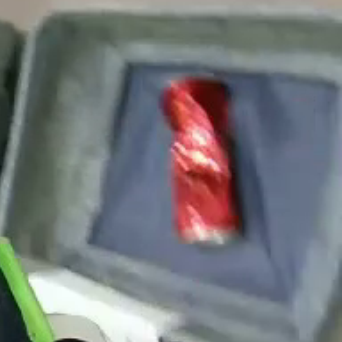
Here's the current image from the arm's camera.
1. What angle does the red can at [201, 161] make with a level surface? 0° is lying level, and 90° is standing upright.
0 degrees
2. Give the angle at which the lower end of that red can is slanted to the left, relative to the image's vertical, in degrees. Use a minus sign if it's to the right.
-5
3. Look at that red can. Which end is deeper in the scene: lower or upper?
upper
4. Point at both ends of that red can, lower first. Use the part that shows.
[205, 245] and [192, 77]
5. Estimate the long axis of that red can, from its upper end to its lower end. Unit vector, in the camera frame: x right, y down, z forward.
(0.08, 0.97, -0.22)
